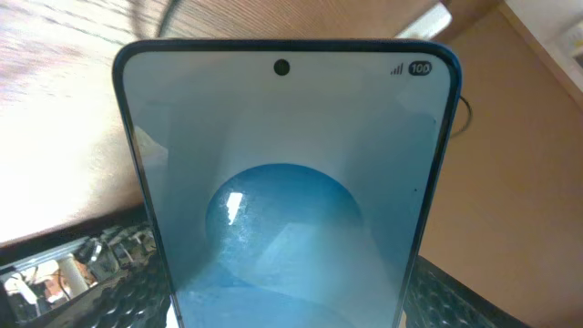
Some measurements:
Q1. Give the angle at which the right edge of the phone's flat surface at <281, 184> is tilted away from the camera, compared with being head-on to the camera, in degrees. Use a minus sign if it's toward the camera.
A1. -5

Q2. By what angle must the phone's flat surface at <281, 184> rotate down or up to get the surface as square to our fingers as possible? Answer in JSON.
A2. {"turn": "down", "degrees": 2}

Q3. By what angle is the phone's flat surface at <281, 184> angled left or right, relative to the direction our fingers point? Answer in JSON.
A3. {"direction": "left", "degrees": 2}

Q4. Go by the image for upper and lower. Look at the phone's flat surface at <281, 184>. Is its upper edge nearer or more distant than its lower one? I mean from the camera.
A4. nearer

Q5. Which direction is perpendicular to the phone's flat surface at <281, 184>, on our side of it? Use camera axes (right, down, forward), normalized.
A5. x=-0.05, y=0.41, z=-0.91

